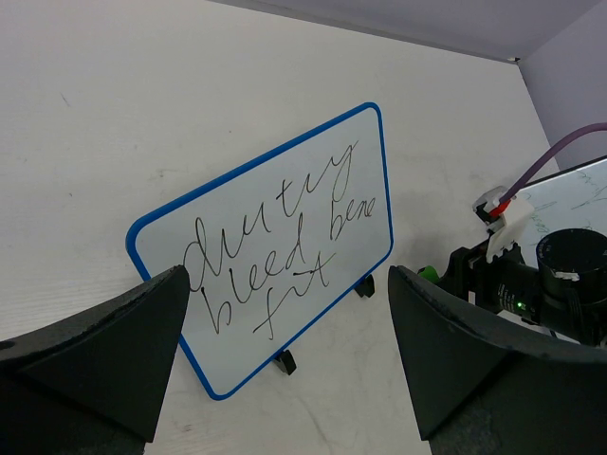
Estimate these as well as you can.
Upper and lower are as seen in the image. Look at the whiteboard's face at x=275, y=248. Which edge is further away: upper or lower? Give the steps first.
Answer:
Normal (right, down, forward): x=0.68, y=0.25, z=-0.69
Result: Lower
